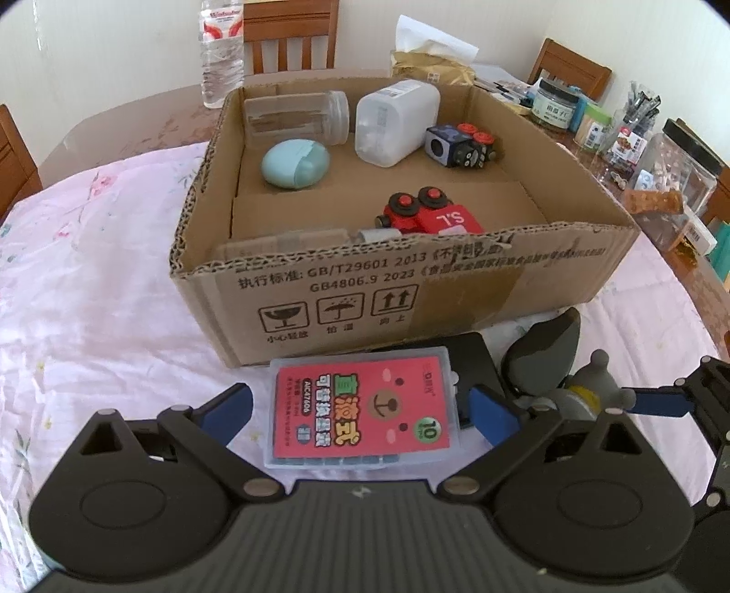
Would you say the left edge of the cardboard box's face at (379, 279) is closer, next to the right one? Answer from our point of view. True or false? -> True
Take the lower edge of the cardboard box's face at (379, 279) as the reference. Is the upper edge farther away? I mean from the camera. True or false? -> False
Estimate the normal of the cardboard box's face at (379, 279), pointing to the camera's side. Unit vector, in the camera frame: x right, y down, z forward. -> x=0.23, y=0.77, z=-0.60
